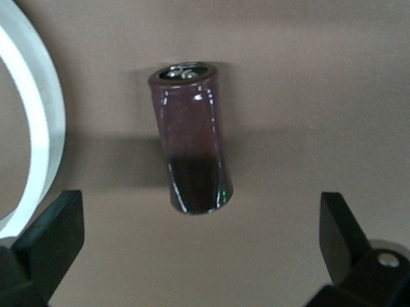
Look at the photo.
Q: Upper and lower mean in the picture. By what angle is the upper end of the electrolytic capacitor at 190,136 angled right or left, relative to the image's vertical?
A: 8° left
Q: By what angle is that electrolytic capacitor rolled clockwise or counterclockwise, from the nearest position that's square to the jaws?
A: 5° counterclockwise
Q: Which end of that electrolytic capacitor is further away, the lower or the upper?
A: Lower
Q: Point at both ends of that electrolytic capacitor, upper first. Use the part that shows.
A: 180,63 and 202,214
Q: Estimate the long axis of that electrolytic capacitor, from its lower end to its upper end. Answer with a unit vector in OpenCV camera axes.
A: (-0.13, -0.88, -0.45)
